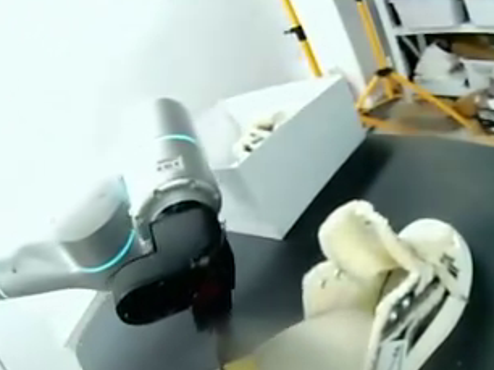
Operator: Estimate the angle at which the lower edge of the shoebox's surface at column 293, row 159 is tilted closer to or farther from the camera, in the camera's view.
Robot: 0 degrees.
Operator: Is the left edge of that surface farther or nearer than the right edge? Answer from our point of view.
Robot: Nearer.
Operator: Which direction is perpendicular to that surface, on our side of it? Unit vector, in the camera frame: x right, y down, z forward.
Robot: x=0.63, y=0.03, z=-0.78
